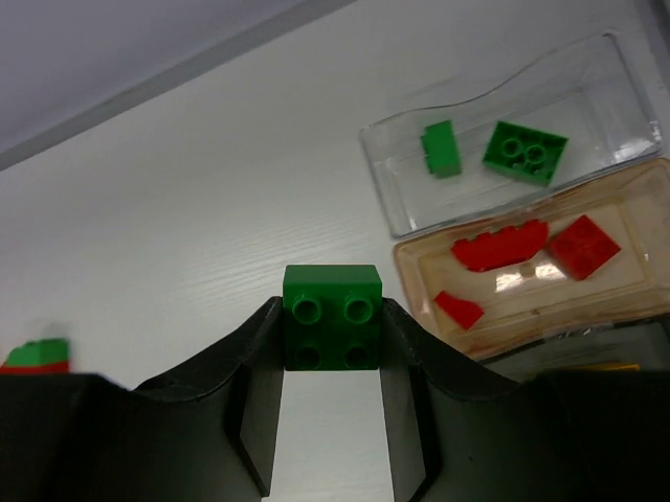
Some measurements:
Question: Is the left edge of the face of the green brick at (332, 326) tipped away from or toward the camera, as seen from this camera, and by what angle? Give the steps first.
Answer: Normal (right, down, forward): (0.08, 0.24, -0.97)
Result: Toward the camera by 5 degrees.

